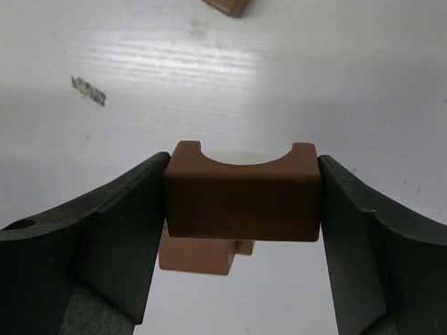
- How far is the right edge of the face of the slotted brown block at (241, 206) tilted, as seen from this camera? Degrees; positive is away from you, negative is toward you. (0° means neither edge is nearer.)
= -6
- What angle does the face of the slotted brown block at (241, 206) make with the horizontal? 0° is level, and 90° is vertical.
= 11 degrees
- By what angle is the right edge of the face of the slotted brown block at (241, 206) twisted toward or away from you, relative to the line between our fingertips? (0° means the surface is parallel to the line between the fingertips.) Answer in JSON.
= {"direction": "toward", "degrees": 2}
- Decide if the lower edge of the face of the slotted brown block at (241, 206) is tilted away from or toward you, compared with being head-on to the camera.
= away
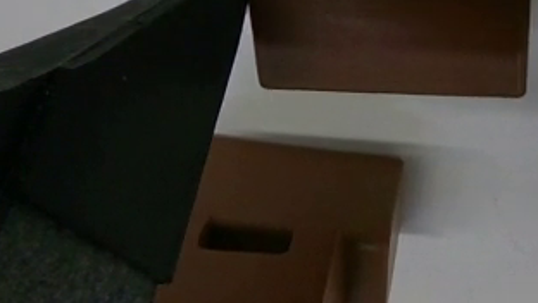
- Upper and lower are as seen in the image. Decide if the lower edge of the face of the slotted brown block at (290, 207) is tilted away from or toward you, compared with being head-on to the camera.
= toward
